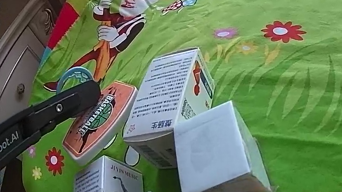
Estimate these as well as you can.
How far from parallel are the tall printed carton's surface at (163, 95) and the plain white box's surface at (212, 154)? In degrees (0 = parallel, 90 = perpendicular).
4 degrees.

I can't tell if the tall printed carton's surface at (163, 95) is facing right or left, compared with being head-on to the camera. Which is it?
Left.

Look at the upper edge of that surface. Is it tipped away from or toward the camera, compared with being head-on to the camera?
Away.

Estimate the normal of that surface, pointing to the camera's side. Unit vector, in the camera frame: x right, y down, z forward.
x=-0.47, y=-0.63, z=-0.62

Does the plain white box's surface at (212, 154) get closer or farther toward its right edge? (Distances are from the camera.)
Closer.

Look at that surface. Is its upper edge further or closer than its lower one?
Further.

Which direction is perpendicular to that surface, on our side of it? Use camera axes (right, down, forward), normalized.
x=-0.52, y=-0.59, z=-0.62

